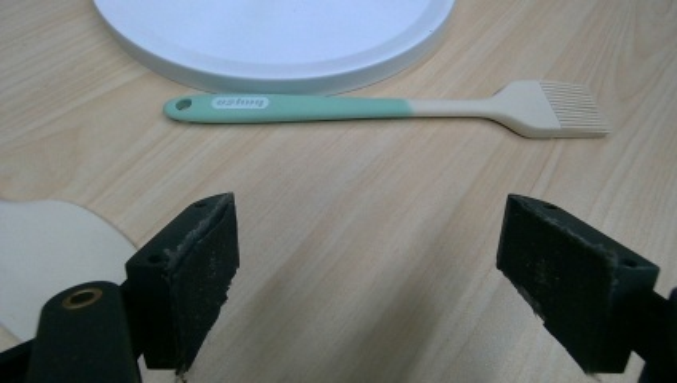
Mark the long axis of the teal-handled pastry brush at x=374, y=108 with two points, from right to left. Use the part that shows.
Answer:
x=613, y=107 and x=163, y=111
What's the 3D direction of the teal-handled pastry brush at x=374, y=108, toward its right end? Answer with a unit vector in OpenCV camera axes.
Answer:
x=1.00, y=-0.03, z=0.09
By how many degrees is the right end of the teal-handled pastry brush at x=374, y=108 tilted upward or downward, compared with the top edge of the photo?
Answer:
0 deg
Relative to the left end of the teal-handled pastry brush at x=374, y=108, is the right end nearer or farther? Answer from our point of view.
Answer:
farther
